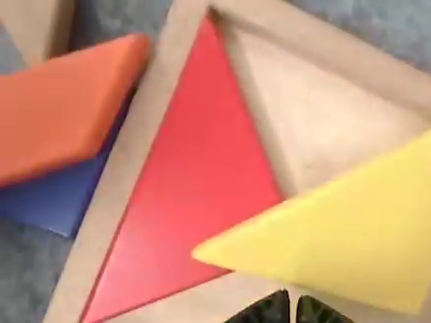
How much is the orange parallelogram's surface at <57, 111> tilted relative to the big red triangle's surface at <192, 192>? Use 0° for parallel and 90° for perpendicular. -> 6°.
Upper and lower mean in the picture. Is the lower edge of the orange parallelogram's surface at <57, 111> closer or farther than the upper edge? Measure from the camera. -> Closer.
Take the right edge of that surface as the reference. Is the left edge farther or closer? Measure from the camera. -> Farther.
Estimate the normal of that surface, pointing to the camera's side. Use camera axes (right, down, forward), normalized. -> [-0.12, -0.13, -0.98]
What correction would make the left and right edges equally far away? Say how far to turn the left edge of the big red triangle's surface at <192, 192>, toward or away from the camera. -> Turn it 13° toward the camera.
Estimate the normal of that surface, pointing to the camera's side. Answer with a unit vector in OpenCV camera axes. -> [-0.17, -0.03, -0.98]
